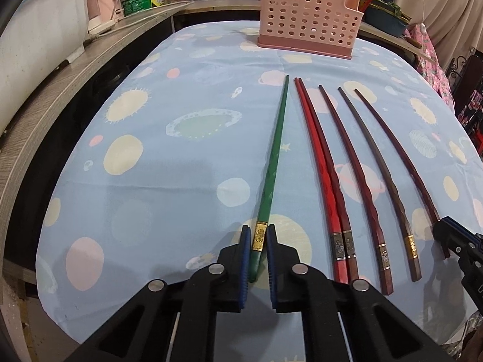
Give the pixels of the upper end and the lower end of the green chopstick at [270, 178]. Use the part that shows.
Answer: [287, 75] and [250, 282]
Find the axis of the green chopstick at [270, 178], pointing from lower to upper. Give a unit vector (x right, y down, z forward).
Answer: [0.23, -0.84, 0.49]
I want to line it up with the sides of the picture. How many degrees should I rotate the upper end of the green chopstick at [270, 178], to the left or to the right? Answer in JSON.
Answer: {"turn": "left", "degrees": 10}
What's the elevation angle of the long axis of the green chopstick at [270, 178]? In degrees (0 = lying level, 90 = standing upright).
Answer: 0 degrees
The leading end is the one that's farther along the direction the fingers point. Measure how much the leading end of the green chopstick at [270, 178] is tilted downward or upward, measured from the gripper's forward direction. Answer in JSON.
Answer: {"direction": "up", "degrees": 43}
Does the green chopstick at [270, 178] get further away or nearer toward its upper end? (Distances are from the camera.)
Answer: further away
